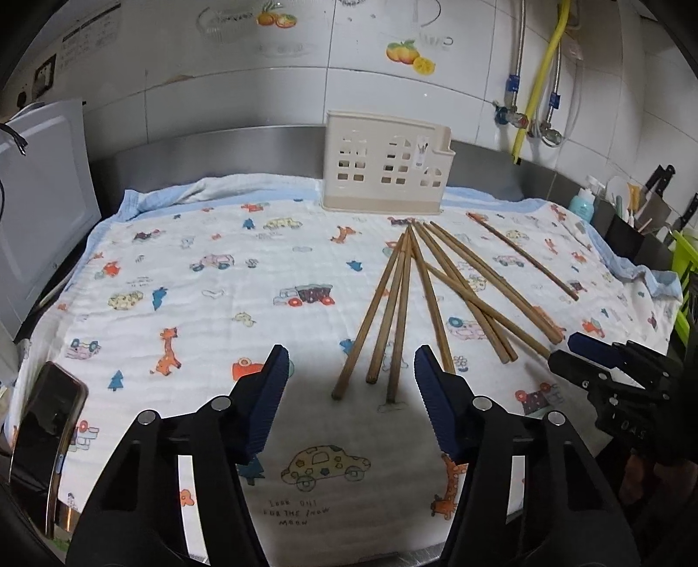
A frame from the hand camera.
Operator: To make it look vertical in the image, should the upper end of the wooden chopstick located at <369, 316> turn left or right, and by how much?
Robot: turn it 22° left
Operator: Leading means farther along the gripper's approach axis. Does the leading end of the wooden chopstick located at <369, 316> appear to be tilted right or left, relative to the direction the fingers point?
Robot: right
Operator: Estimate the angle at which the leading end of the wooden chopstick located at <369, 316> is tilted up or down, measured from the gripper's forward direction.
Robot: 24° up
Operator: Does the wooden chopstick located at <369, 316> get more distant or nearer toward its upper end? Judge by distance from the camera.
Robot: more distant
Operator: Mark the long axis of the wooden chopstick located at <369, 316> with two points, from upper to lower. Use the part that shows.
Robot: <402, 232> and <334, 399>
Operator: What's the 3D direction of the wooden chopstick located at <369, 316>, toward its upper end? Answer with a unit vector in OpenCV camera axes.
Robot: x=0.33, y=-0.60, z=0.73
